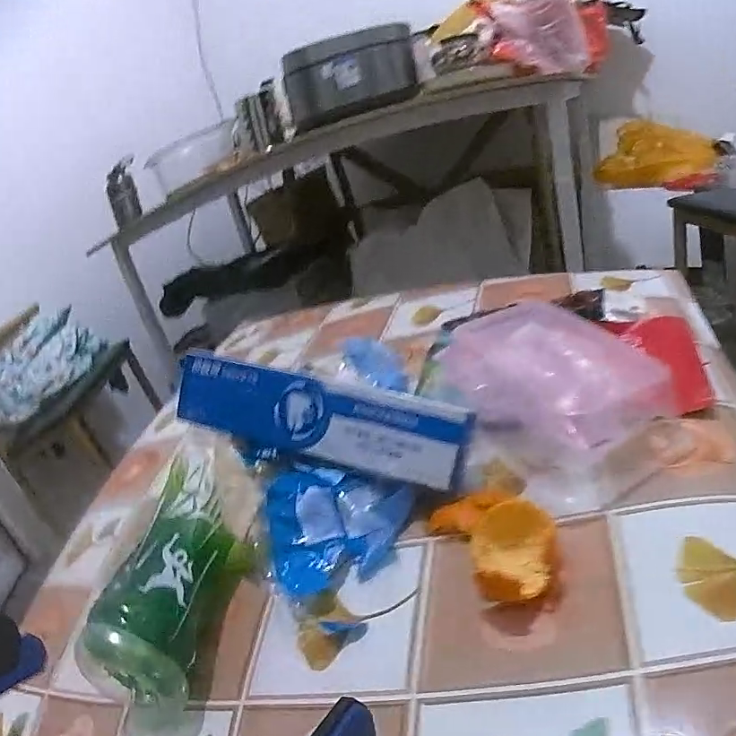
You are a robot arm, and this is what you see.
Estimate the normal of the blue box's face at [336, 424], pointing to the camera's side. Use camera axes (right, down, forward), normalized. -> [-0.36, -0.02, -0.93]
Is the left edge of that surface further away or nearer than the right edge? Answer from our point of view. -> further away
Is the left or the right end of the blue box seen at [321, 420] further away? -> left
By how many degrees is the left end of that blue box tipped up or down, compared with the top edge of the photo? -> up by 15°
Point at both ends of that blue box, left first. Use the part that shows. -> [175, 382] and [469, 461]
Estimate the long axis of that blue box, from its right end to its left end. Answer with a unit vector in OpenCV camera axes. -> [-0.90, -0.24, 0.36]
